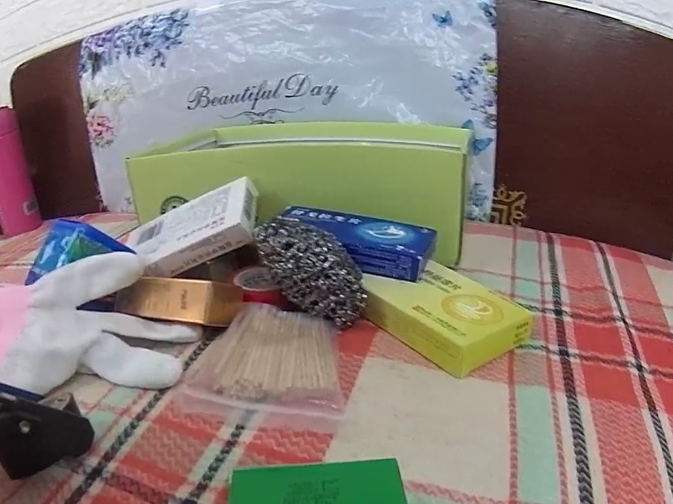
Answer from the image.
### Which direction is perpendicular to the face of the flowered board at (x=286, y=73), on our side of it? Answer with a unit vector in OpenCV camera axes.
x=-0.27, y=0.31, z=-0.91

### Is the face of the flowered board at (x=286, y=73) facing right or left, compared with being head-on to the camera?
left

